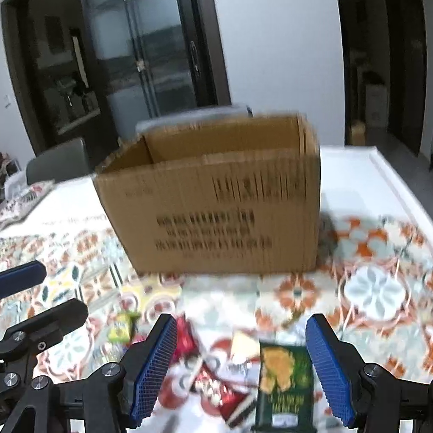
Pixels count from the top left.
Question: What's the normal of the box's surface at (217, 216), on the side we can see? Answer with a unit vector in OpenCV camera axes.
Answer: [-0.18, 0.61, -0.77]

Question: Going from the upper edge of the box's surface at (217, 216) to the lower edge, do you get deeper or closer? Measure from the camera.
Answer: Deeper.

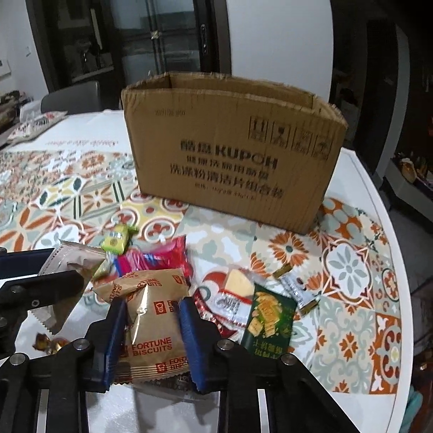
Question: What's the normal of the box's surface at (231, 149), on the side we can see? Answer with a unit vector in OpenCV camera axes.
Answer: [-0.26, 0.67, -0.69]

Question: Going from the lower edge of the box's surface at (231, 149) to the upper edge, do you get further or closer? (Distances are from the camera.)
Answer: Closer.

